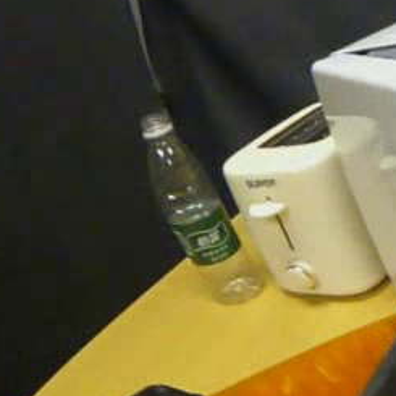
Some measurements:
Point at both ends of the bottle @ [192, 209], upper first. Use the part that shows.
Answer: [151, 113] and [245, 301]
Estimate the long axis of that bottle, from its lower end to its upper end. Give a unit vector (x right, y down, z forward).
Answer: (-0.38, -0.88, -0.29)
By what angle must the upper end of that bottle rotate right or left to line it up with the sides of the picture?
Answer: Turn it 27 degrees right.
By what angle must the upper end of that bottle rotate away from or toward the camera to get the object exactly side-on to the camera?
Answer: Turn it 19 degrees away from the camera.
